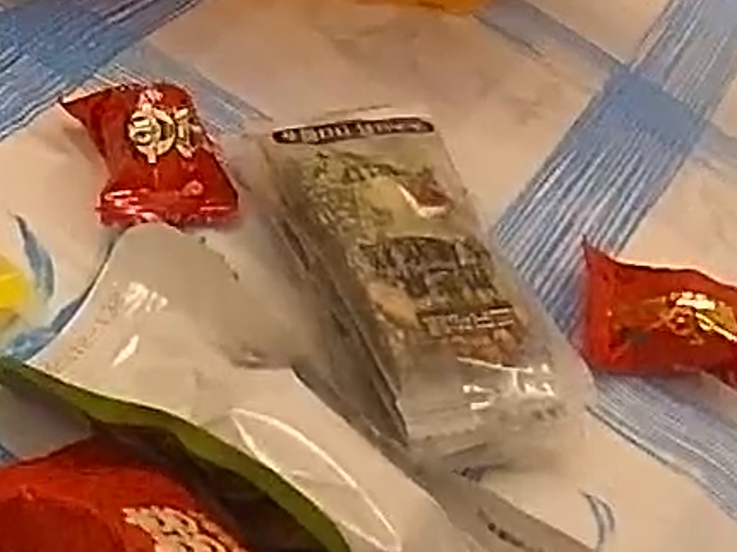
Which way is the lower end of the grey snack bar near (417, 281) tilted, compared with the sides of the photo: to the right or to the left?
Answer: right
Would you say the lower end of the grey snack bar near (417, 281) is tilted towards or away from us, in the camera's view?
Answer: towards
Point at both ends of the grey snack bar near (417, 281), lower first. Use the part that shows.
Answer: (509, 461) and (319, 104)
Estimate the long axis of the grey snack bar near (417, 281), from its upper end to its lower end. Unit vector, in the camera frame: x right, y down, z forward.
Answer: (0.38, 0.75, -0.54)
